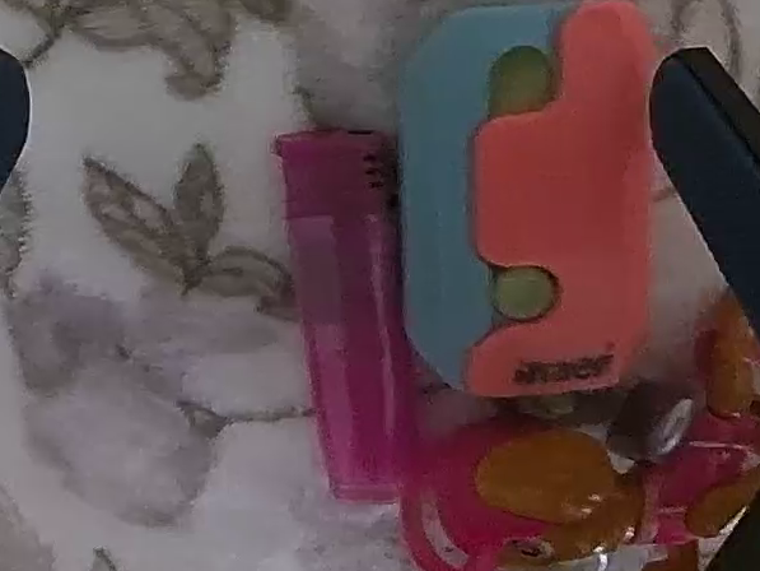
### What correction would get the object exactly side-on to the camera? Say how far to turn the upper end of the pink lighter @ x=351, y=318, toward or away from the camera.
Turn it away from the camera by 24 deg.

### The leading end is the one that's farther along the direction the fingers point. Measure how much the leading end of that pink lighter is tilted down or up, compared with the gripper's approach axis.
Up by 62 deg.

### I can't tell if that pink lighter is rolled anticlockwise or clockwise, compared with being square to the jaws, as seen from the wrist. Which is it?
Anticlockwise.

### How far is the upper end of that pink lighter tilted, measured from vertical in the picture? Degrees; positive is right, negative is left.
-8

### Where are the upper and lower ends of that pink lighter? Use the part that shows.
x=326, y=130 and x=378, y=502

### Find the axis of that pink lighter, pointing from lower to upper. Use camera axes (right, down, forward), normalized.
x=-0.12, y=-0.93, z=-0.35

